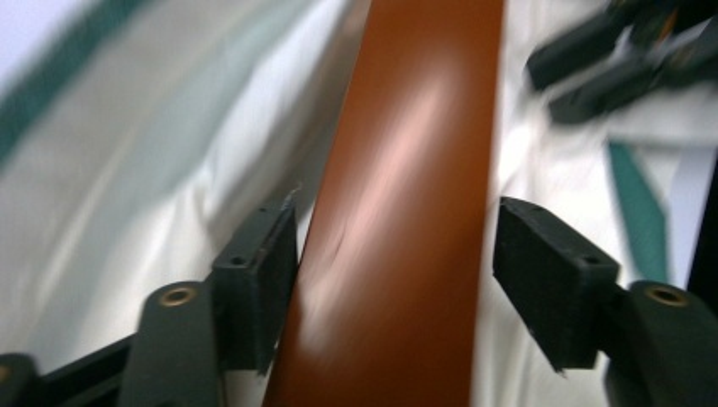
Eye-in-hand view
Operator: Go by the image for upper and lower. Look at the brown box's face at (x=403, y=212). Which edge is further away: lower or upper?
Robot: upper
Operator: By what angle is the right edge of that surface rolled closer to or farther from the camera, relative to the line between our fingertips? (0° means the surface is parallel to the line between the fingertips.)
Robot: 0°
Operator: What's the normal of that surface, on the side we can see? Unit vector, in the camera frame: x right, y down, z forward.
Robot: (-0.01, -0.31, -0.95)
